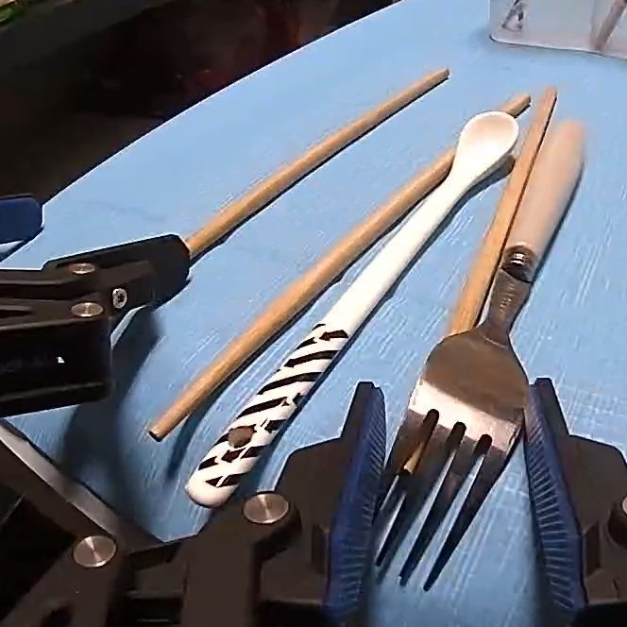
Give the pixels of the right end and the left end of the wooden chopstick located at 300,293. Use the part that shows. 456,153 and 151,437
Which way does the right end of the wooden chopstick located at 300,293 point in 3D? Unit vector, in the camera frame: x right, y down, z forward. x=0.61, y=-0.59, z=0.53
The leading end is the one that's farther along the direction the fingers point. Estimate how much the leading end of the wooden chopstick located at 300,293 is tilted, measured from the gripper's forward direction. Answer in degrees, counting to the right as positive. 29
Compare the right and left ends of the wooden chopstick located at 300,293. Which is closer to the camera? left
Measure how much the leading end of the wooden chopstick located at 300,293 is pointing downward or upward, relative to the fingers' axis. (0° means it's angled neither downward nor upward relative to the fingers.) up by 22°
